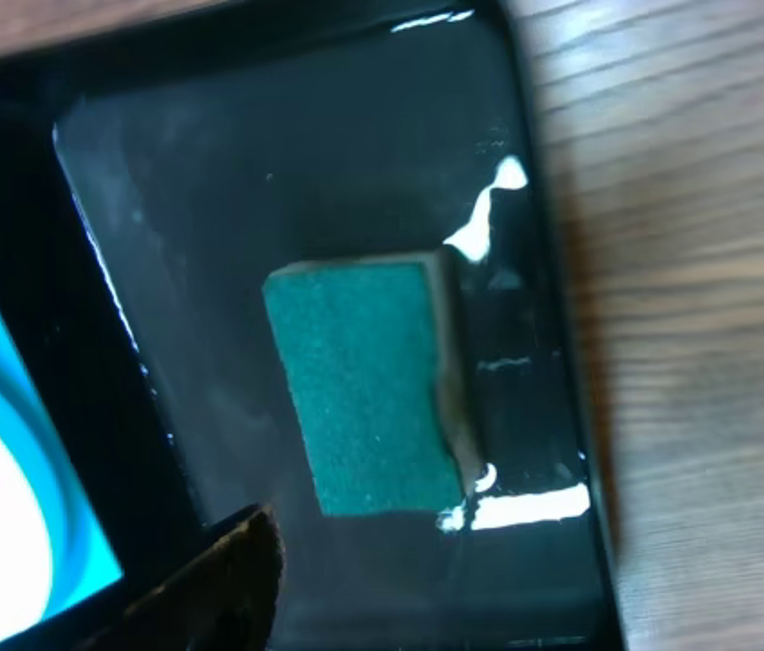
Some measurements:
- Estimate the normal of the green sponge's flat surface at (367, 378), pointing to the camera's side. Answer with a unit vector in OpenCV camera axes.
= [-0.32, 0.31, -0.90]
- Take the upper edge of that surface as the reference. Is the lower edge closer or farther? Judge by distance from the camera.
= Farther
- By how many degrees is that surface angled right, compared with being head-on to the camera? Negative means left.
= -21
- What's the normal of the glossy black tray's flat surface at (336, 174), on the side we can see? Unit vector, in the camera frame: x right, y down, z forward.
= [-0.32, 0.33, -0.89]
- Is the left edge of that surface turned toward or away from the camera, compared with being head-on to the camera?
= Away
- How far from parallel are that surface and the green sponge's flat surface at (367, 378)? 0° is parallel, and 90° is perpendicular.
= 1 degree
